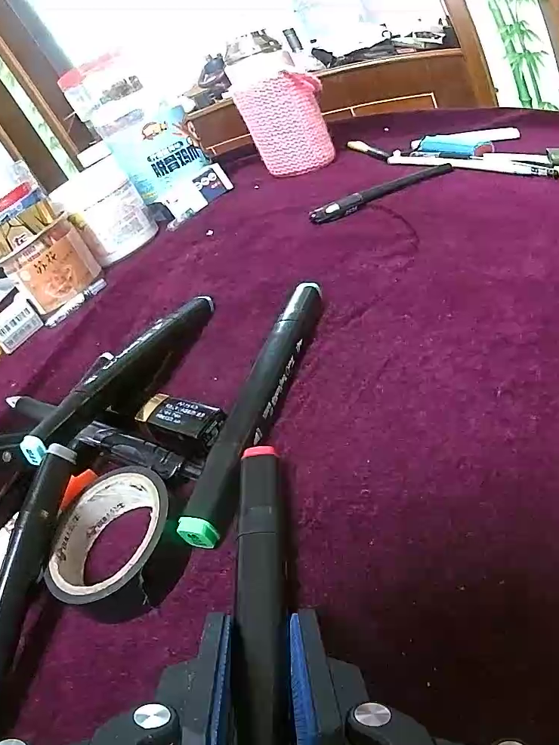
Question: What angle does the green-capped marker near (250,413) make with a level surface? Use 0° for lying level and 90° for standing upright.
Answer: 1 deg

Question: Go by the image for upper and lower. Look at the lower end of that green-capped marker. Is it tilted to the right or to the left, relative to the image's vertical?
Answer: left

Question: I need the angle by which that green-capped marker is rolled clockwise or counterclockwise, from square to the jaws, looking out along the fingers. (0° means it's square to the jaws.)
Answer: 26 deg CW

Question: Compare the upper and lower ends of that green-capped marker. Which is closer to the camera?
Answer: lower

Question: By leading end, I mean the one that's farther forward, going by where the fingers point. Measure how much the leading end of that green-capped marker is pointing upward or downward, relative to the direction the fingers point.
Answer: 46 deg up

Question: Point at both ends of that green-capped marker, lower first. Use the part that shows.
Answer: (190,545) and (313,282)

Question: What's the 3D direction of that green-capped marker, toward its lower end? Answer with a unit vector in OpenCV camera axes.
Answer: (-0.29, 0.65, -0.70)

